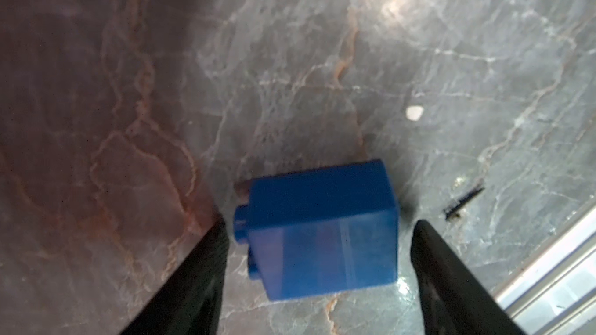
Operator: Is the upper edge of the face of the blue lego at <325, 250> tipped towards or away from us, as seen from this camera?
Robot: towards us
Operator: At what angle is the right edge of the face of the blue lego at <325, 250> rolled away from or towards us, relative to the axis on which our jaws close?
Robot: 2 degrees away from us
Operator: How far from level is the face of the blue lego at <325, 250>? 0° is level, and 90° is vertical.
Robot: 3 degrees
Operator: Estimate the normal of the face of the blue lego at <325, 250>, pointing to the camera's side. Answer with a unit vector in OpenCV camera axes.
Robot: x=-0.01, y=0.67, z=-0.74
